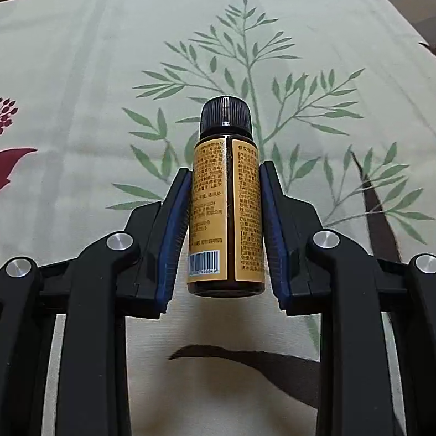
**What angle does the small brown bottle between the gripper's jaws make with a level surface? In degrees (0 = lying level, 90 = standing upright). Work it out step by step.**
Ends: upper (223, 96); lower (227, 297)
Axis, lower to upper (right, down, forward): x=-0.01, y=-0.93, z=0.37
Up: x=0.01, y=-0.43, z=-0.90
Result: 4°

